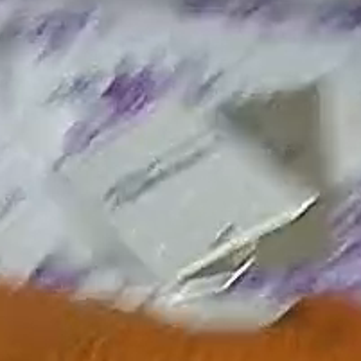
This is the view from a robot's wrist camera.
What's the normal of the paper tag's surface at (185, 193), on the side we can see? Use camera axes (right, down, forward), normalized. x=-0.28, y=-0.79, z=-0.54
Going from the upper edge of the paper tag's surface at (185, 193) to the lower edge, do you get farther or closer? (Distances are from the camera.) Closer.
